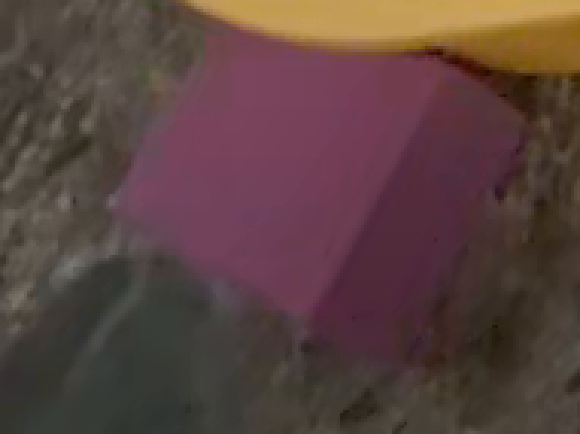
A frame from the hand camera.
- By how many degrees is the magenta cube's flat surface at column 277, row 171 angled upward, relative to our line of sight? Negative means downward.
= 11
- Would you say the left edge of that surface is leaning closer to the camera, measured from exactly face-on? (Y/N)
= N
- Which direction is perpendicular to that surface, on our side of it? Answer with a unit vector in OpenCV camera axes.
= [-0.41, -0.16, -0.90]
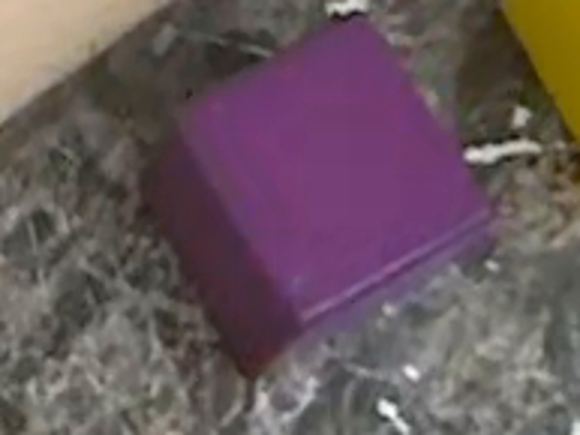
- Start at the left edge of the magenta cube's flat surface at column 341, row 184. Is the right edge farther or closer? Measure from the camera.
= Farther.
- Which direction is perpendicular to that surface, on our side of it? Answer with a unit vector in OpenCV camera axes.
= [0.20, -0.25, -0.95]
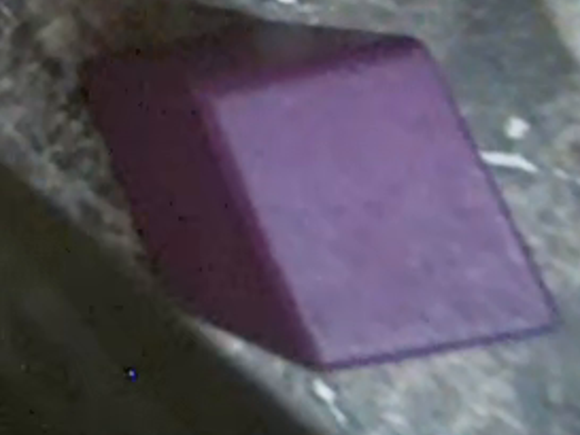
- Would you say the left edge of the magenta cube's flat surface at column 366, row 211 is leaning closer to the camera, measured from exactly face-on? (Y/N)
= Y
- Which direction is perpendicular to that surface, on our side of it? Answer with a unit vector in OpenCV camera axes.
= [0.47, 0.08, -0.88]
